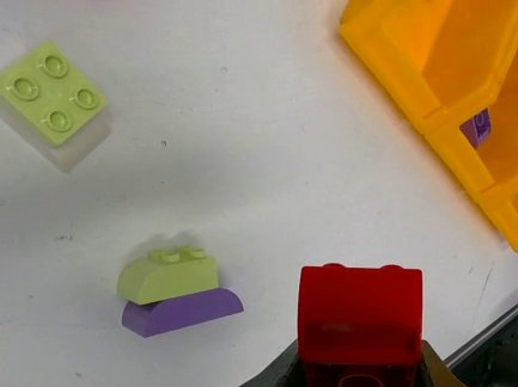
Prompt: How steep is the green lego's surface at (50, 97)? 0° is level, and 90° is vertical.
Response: 1 degree

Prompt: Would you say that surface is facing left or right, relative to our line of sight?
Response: right

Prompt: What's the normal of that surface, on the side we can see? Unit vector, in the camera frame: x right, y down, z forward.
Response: [0.55, 0.02, -0.84]

